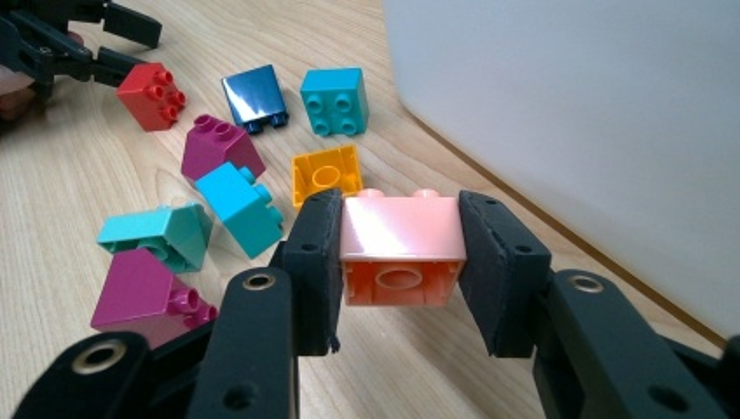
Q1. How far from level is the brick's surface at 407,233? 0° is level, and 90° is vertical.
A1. 10 degrees

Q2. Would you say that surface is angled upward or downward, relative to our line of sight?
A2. Up

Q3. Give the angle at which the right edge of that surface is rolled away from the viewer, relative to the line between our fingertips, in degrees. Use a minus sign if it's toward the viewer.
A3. 0

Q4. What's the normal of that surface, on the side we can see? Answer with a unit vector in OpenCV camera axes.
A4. x=0.02, y=-0.61, z=-0.79

